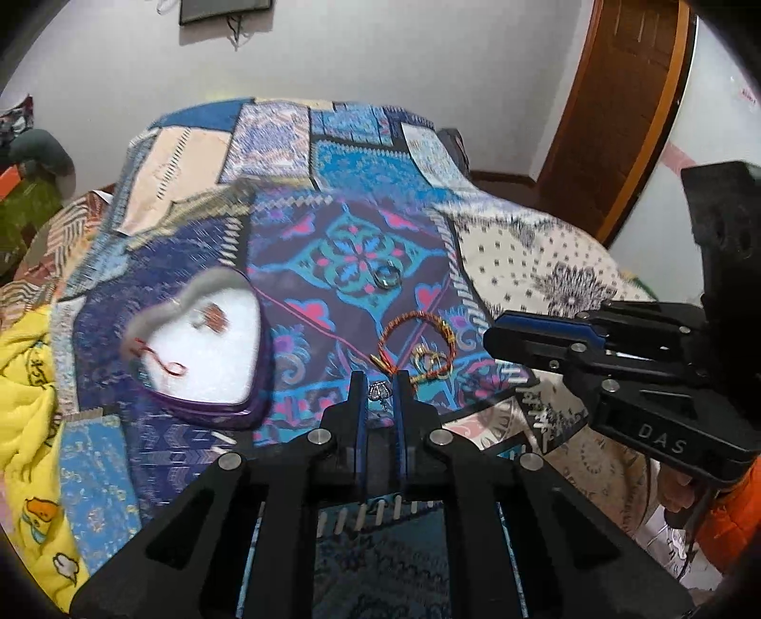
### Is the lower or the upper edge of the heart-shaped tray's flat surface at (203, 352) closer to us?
the lower edge

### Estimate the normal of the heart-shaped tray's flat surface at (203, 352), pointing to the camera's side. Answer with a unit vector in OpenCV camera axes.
x=0.01, y=-0.59, z=-0.80

